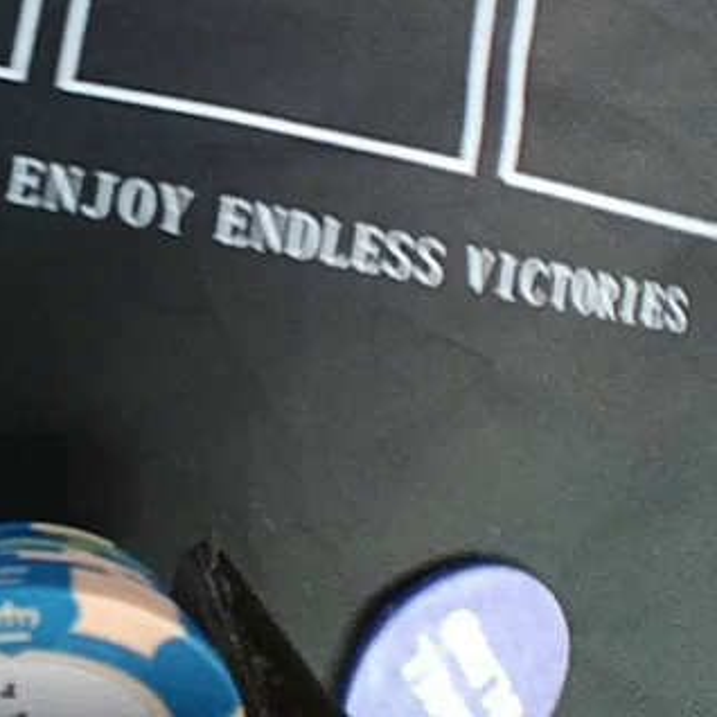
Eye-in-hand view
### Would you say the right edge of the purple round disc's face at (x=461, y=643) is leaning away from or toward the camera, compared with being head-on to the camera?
away

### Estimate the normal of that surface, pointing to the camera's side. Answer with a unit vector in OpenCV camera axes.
(0.34, 0.01, -0.94)

